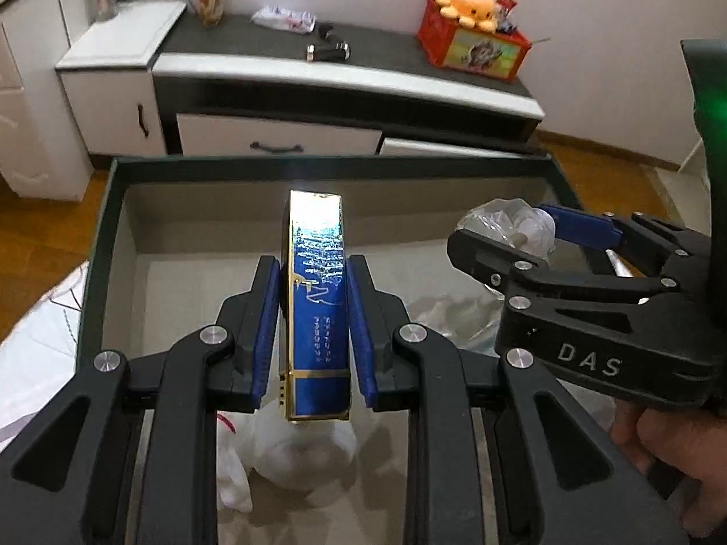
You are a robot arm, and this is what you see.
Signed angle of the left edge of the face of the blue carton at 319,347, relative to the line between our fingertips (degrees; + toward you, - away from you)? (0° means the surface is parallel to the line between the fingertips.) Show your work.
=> Normal (right, down, forward): (0.38, -0.33, -0.86)
Line between the fingertips: (0.99, -0.02, 0.17)
Result: 14
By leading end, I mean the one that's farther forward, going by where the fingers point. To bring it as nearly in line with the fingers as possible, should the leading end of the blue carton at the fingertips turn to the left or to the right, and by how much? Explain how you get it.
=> Ends: upper 312,190; lower 319,421
Axis, lower to upper (right, down, forward): (-0.10, -0.92, 0.38)
Fingers: (-0.15, -0.52, 0.84)
Result: Turn it to the right by 1°
